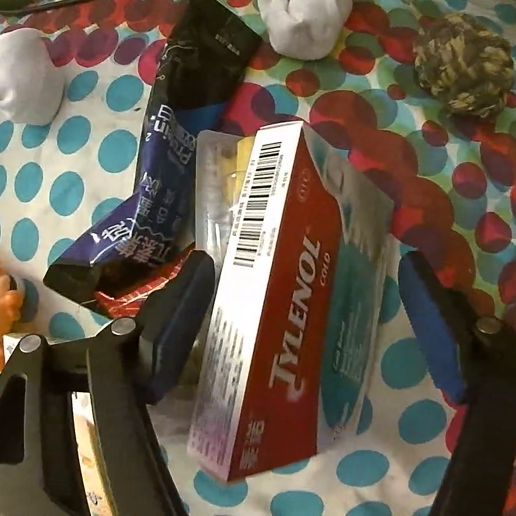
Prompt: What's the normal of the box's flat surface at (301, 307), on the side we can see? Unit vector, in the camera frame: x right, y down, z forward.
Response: (0.72, 0.10, -0.69)

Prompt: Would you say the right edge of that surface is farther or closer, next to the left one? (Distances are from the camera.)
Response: farther

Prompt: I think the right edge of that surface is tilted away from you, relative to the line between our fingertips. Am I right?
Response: yes

